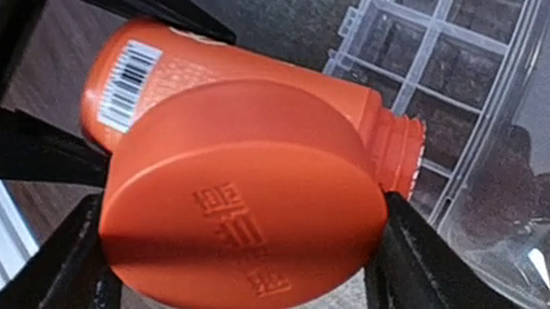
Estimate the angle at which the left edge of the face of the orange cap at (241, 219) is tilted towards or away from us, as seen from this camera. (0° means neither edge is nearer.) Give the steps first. Normal (right, down, forward): (0.13, 0.59, -0.80)
Result: towards by 5 degrees
